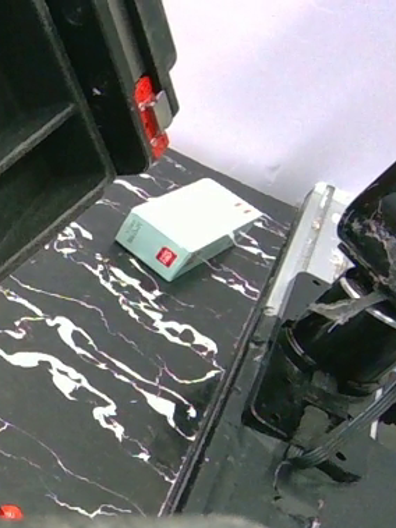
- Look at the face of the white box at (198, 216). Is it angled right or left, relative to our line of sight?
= Right
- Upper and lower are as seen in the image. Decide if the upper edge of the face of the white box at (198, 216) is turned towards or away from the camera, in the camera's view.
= Away
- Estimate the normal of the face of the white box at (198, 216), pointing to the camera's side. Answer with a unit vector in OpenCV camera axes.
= (0.50, -0.70, -0.51)
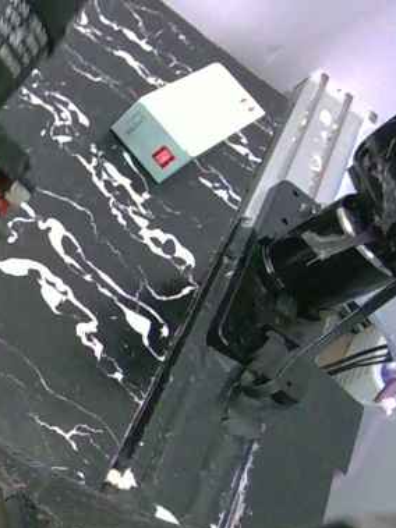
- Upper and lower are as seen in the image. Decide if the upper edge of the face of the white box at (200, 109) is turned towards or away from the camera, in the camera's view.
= Away
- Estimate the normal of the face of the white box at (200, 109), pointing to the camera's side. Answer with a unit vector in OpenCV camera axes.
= (0.69, -0.46, -0.56)
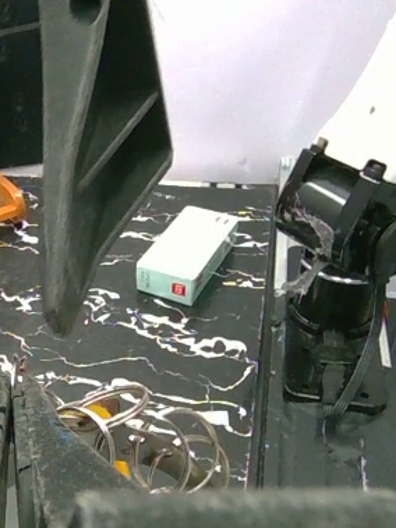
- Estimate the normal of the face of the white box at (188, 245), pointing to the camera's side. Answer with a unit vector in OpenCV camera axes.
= (0.08, -0.79, -0.61)
